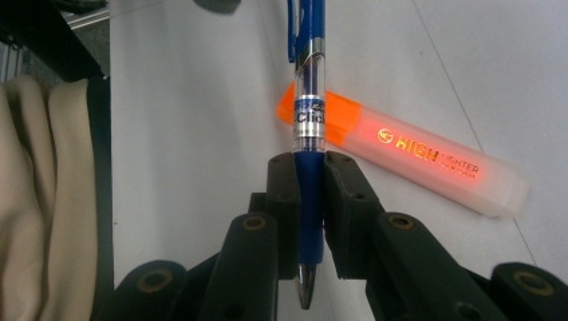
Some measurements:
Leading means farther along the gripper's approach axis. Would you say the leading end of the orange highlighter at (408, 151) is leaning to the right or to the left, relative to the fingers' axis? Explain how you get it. Ends: left (317, 113); right (525, 201)
Axis, right to left (right, down, forward): [-0.86, -0.42, 0.28]
Fingers: [-0.01, -0.30, 0.96]
Result: left
